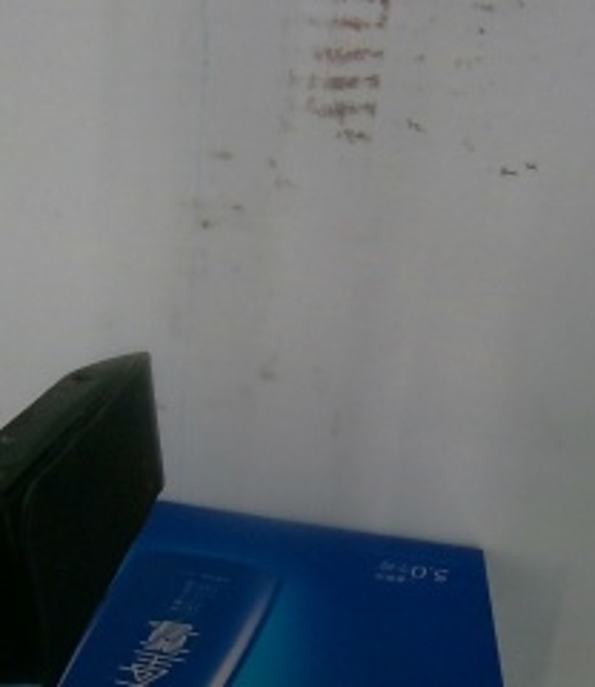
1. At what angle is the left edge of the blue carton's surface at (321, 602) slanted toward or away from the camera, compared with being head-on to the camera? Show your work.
Normal (right, down, forward): x=0.05, y=-0.95, z=-0.31
Result: 5° toward
